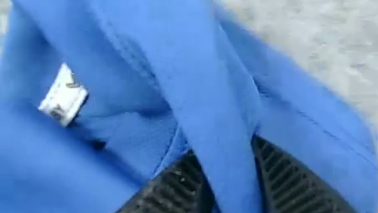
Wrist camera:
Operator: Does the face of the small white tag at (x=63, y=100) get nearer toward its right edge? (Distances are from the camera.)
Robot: Yes
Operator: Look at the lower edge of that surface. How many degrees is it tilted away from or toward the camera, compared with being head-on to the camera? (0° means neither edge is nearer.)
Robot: 2° toward
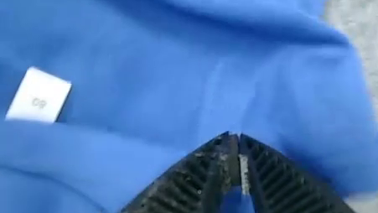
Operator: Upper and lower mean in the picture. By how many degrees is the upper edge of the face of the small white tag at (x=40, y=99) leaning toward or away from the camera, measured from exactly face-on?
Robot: 6° toward
